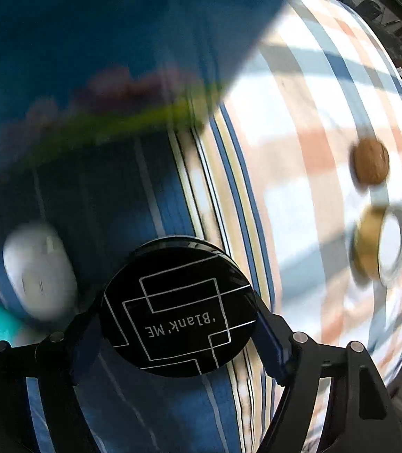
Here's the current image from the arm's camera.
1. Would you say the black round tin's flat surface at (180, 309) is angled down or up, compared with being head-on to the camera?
down
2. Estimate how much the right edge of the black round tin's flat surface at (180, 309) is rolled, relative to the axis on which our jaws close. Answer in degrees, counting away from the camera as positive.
0
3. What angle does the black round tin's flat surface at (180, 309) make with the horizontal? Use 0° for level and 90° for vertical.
2 degrees
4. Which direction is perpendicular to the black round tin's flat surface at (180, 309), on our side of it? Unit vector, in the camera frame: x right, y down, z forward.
(0.11, 0.08, -0.99)
